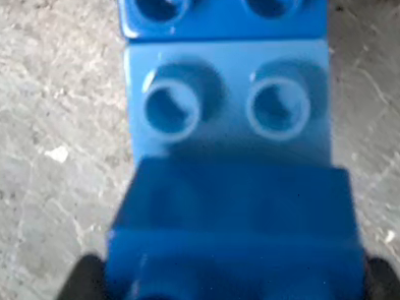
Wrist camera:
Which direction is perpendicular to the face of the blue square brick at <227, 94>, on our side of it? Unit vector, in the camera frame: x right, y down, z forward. [-0.07, 0.41, -0.91]
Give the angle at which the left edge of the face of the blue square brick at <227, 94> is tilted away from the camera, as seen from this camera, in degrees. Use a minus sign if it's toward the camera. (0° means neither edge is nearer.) 2
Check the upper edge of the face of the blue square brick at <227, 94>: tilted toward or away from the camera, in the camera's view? Toward the camera
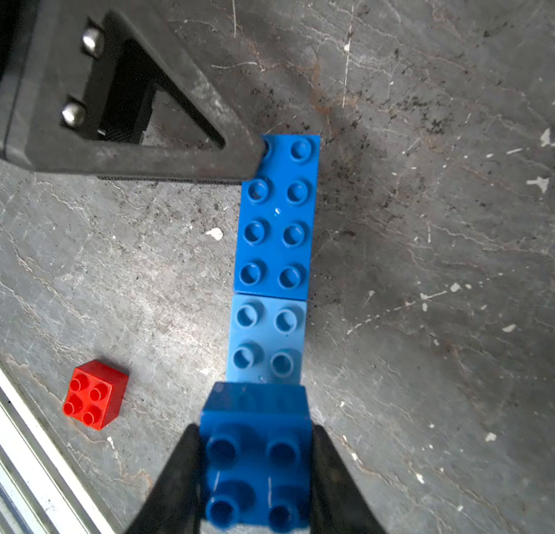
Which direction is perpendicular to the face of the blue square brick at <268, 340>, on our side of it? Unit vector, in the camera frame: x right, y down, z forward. [-0.05, -0.03, -1.00]
